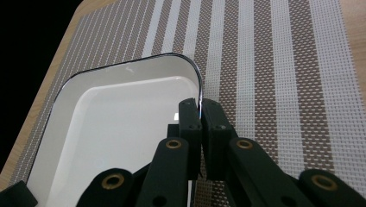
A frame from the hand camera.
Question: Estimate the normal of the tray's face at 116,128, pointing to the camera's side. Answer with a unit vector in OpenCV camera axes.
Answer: [-0.44, -0.33, -0.83]

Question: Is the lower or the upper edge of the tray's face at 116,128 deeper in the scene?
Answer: Upper.

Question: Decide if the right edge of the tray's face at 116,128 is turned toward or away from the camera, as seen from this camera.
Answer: Toward.

